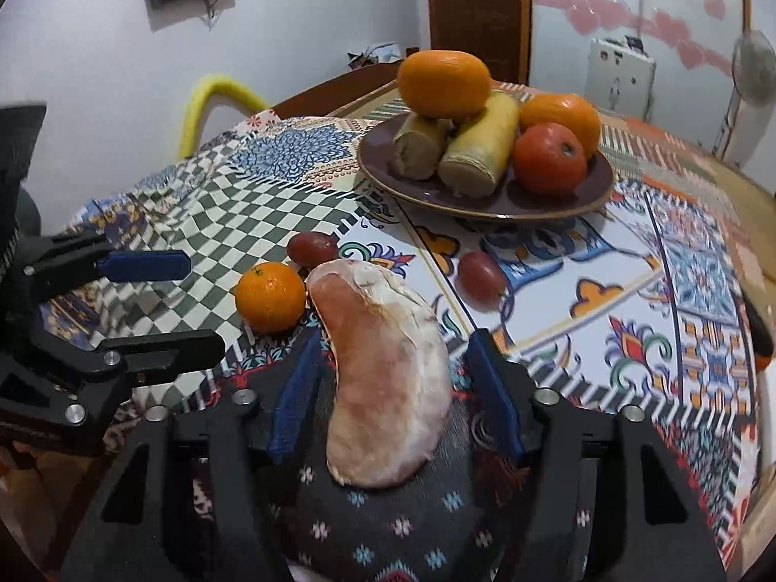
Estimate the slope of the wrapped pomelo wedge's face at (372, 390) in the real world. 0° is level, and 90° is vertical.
26°.

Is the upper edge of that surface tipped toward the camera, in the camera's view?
Nope.

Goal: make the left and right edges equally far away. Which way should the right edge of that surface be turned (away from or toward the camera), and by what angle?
Turn it away from the camera by 30°.

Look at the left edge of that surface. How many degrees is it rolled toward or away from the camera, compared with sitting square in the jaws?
Away by 27°.

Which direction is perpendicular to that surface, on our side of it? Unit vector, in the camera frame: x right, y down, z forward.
(-0.46, -0.43, -0.78)

